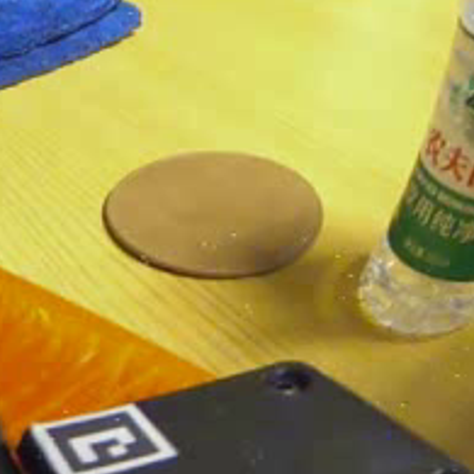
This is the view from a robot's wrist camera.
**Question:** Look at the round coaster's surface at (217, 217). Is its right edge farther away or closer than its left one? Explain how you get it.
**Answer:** Normal (right, down, forward): (0.21, -0.73, -0.65)
Result: farther away

